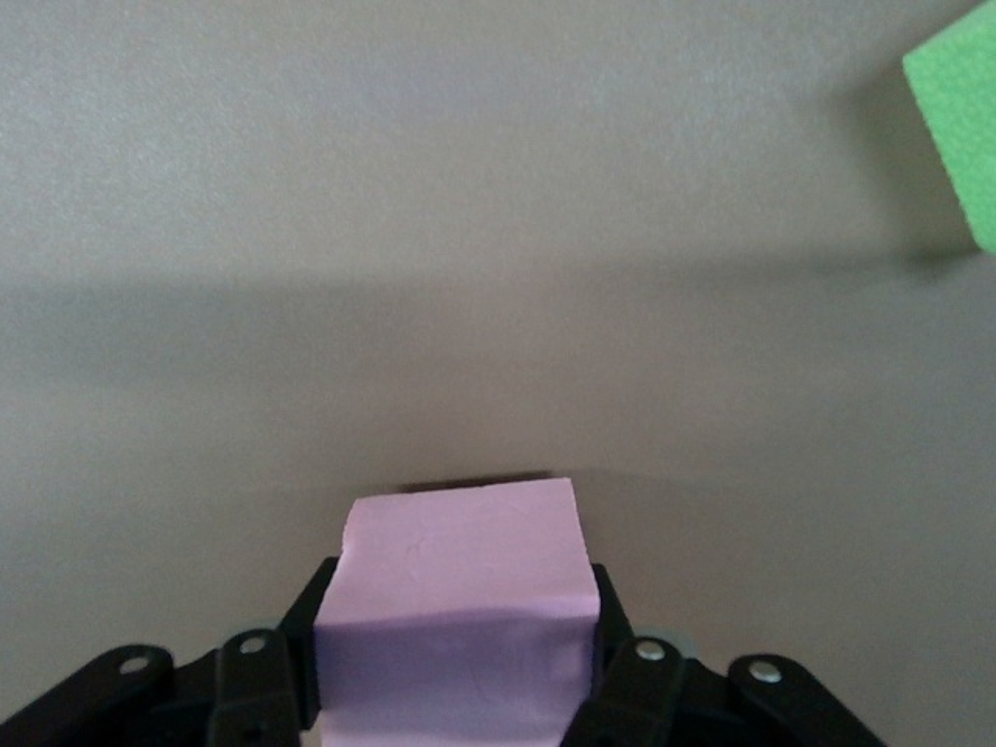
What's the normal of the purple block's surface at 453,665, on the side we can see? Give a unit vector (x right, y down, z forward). (0.03, 0.18, -0.98)
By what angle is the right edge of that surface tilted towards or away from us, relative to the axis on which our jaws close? away from us by 2 deg
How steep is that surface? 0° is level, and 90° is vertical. 4 deg
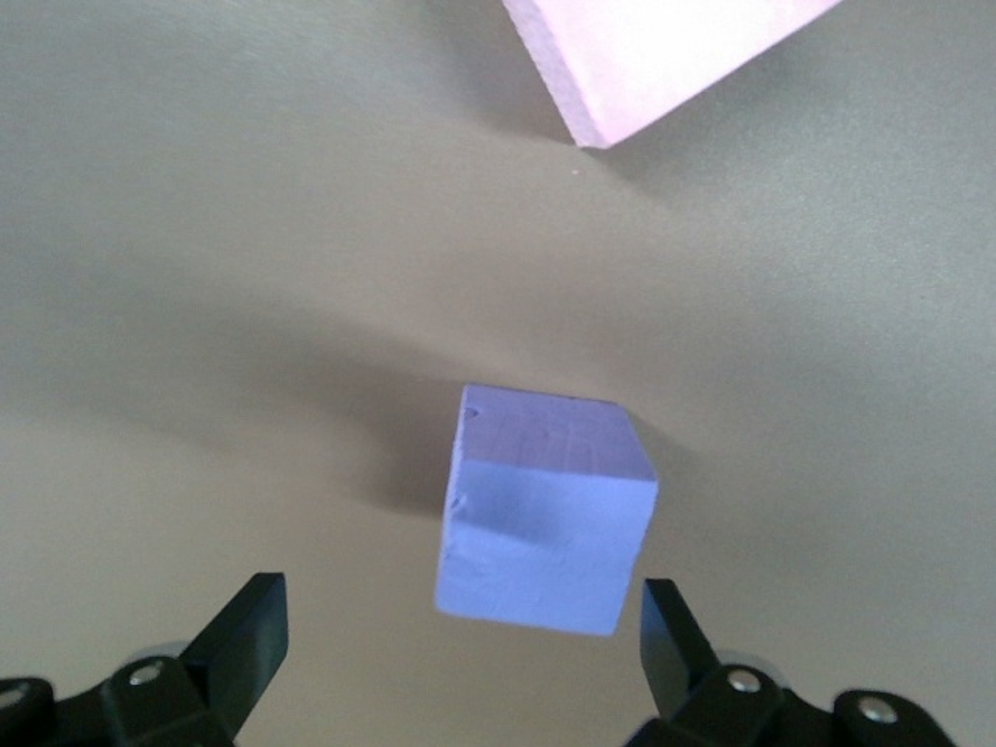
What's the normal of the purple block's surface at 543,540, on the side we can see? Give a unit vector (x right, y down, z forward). (-0.01, 0.36, -0.93)
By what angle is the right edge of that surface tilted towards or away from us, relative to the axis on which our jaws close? 0 deg
